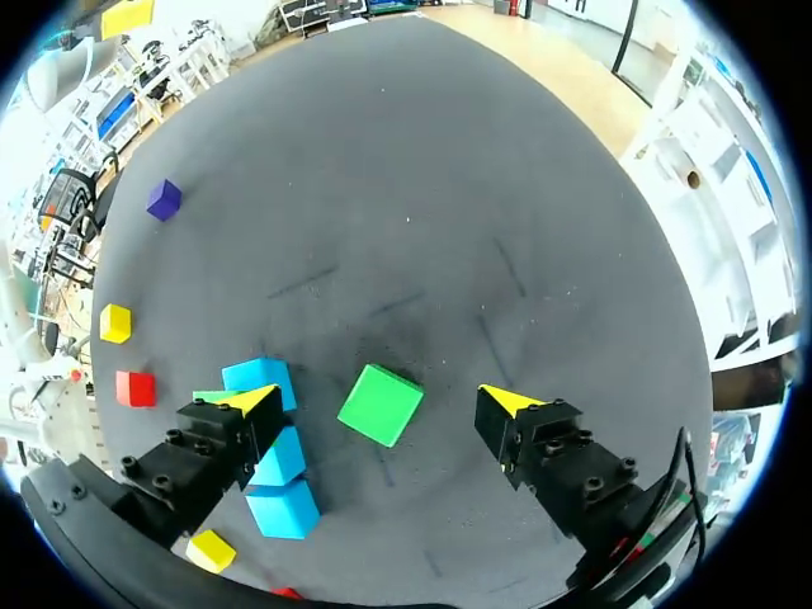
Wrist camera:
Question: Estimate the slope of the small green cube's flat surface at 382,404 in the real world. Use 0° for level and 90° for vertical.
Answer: 1 degree

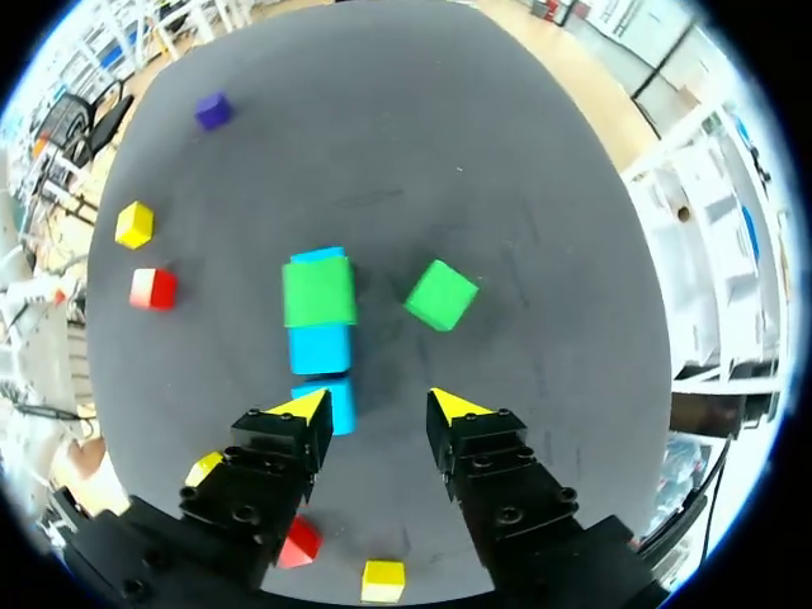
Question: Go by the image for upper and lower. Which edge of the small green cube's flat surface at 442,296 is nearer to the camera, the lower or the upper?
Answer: the lower edge

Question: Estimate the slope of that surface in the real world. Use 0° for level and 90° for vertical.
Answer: 1 degree

